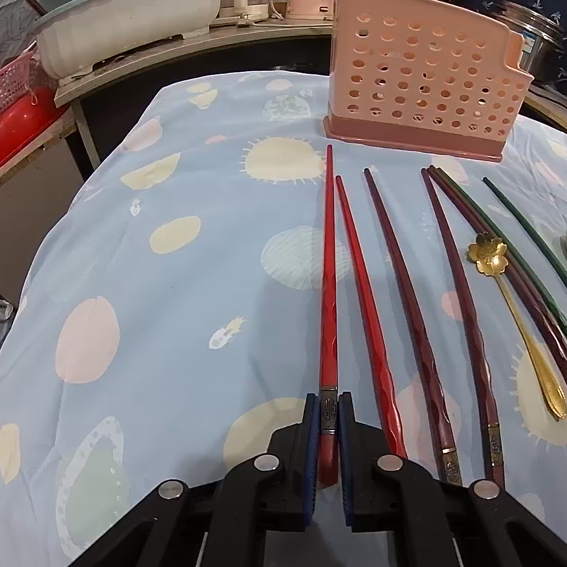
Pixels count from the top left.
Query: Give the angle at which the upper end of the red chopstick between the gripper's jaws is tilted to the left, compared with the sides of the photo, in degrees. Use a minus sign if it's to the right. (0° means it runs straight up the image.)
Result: 0
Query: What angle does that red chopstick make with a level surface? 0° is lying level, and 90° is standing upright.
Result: 2°
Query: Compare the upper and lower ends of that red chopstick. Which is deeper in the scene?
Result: The upper end
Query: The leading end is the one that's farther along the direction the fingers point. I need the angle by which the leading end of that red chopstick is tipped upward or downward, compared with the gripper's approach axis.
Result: 43° upward
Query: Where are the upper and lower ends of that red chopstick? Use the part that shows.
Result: (329,144) and (328,485)
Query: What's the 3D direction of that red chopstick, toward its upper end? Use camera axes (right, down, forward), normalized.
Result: x=0.09, y=-0.78, z=0.62
